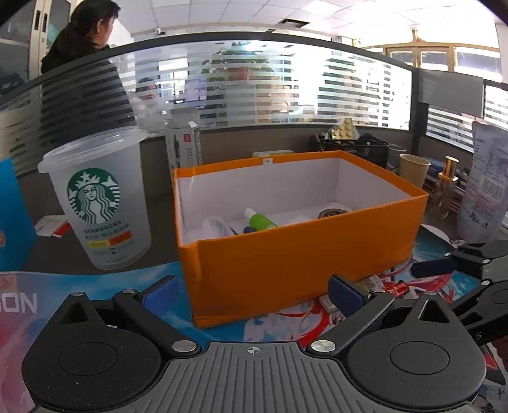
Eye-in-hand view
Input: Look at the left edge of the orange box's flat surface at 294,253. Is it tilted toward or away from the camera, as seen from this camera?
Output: Toward the camera
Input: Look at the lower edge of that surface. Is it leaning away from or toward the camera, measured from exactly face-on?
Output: Away from the camera
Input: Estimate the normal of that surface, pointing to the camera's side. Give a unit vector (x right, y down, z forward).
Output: x=0.29, y=0.40, z=-0.87
